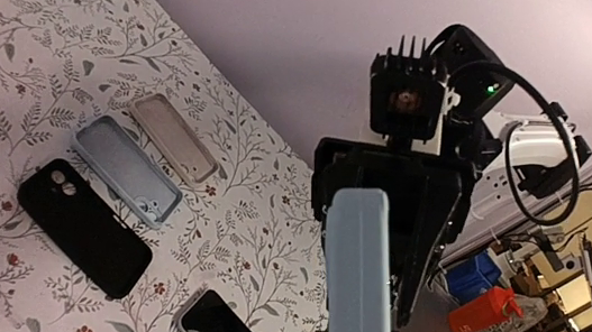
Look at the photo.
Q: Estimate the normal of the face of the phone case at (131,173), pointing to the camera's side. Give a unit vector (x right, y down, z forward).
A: (0.71, -0.52, -0.48)
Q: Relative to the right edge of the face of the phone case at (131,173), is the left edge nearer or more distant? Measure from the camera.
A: nearer
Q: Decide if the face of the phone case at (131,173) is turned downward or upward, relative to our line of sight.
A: up
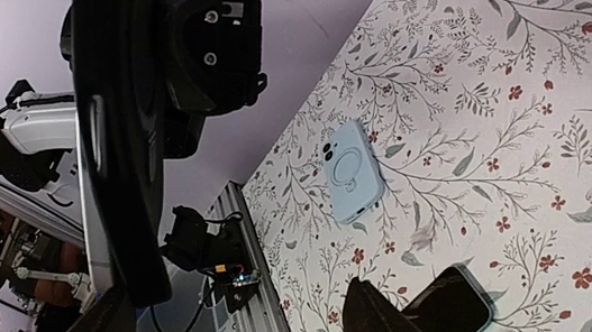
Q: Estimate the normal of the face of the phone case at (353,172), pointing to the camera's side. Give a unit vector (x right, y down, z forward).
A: (-0.74, -0.43, -0.51)
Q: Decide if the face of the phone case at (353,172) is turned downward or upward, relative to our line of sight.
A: up
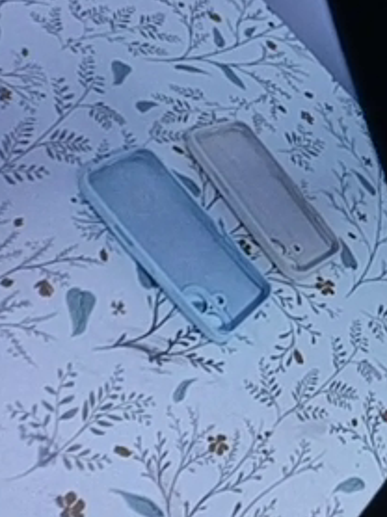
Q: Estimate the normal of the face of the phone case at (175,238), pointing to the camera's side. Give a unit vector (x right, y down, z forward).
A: (0.41, -0.52, -0.75)
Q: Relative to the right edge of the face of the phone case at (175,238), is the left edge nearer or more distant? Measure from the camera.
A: nearer
